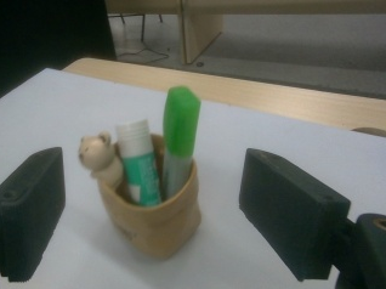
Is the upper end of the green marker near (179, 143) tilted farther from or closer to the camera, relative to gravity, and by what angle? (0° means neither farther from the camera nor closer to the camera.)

8° farther from the camera

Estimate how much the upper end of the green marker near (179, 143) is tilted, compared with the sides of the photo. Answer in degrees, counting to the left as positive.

-6

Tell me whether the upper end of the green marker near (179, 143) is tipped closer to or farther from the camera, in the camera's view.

closer to the camera

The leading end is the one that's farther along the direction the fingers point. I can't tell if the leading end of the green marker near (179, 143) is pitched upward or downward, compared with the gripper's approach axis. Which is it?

downward

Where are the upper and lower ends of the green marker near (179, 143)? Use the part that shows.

(185, 86) and (173, 199)

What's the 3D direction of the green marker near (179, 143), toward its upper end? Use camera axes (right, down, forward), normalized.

x=0.11, y=-0.81, z=-0.57

